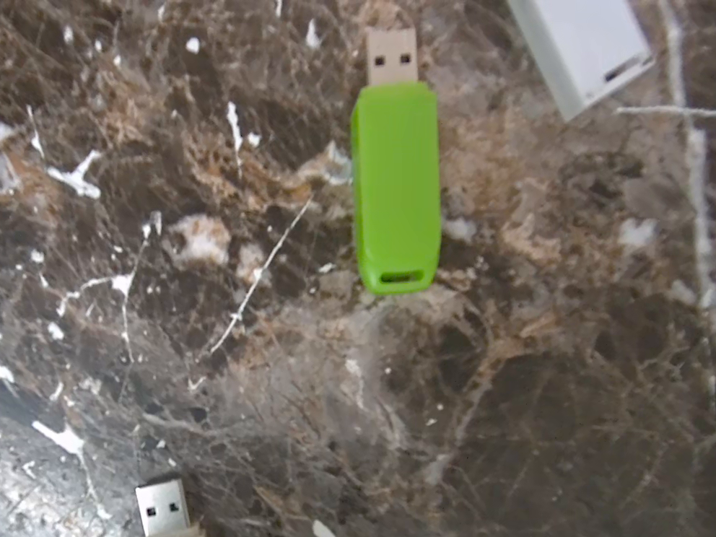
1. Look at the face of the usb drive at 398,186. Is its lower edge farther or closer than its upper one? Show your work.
Normal (right, down, forward): [0.21, -0.23, -0.95]
Result: closer
